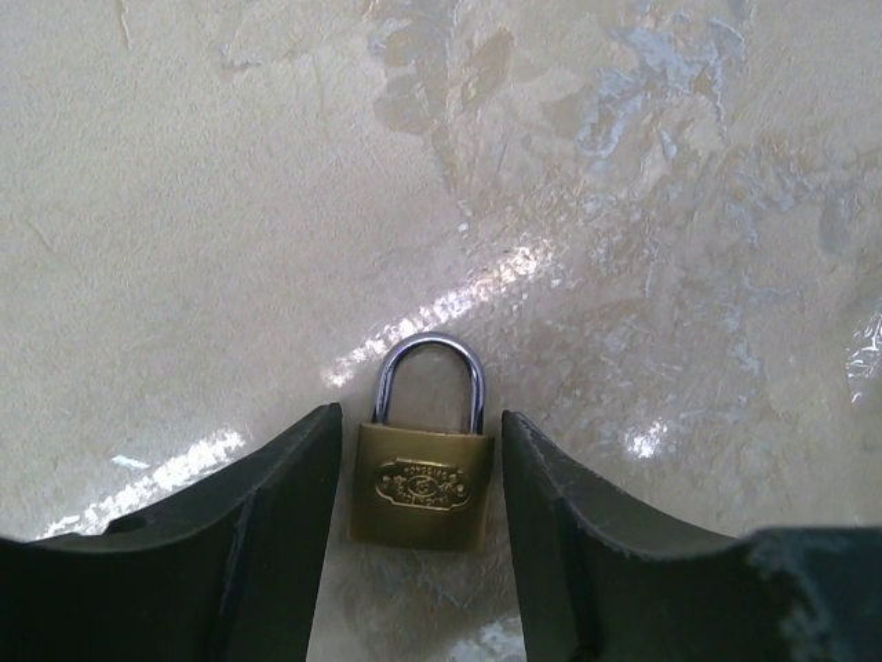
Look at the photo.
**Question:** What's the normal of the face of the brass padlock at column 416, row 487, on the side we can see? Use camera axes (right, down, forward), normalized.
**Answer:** [0.05, -0.01, -1.00]

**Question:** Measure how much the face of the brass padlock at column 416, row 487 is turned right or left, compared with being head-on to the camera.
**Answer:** 0°

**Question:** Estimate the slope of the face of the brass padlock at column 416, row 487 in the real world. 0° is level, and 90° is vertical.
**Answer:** 4°

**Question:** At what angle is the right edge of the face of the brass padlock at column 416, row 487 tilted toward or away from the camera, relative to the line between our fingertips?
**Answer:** 3° away

